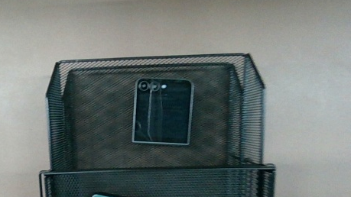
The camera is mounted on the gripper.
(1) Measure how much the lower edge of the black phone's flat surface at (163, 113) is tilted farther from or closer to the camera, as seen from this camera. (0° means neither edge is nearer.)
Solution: 2 degrees closer
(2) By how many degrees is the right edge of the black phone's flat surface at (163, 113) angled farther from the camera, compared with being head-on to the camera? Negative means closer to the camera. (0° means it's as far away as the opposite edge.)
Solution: 6
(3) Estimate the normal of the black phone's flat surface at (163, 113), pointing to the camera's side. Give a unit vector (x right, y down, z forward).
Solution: (0.15, -0.07, -0.99)
